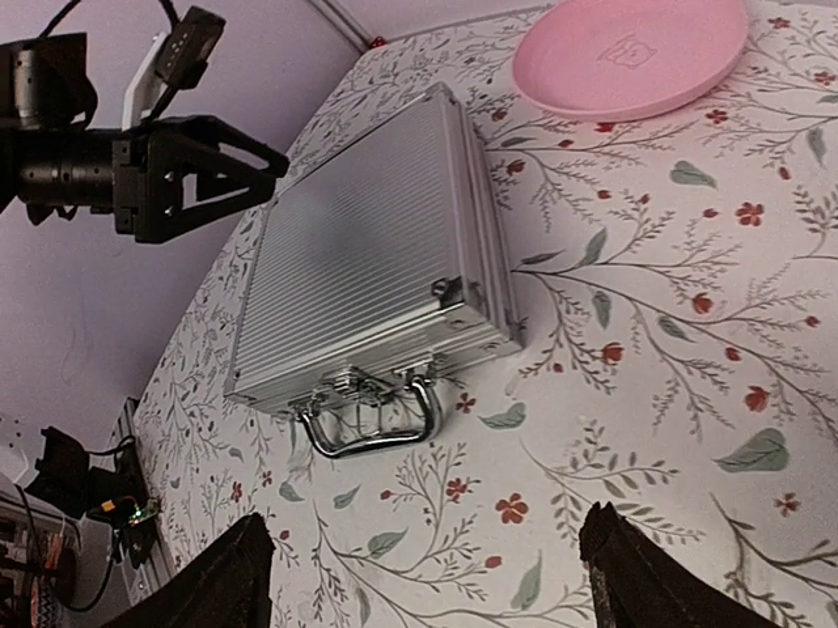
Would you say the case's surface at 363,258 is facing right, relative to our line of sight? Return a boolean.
False
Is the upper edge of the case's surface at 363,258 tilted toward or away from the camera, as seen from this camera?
Away from the camera
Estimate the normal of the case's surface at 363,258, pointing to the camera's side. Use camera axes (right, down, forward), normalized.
(-0.59, -0.41, -0.70)
